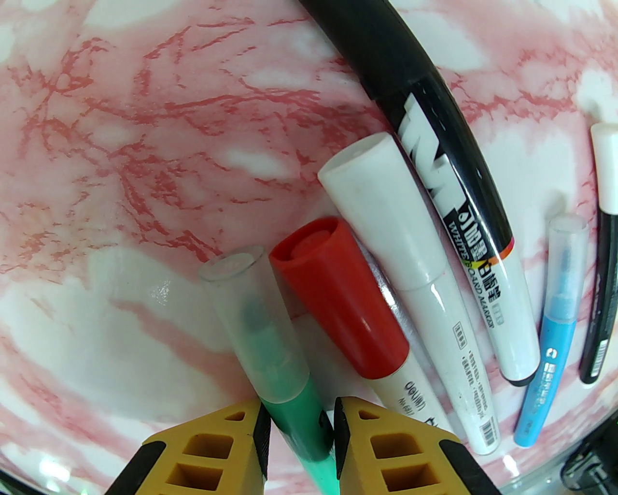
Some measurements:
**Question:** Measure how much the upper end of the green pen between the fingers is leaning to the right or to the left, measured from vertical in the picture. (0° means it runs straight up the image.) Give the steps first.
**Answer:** Ends: upper (231, 251); lower (339, 494)
Result: 24 deg left

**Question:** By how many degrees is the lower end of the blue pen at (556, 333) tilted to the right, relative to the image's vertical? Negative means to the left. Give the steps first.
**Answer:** Ends: lower (523, 447); upper (566, 214)
Result: -10

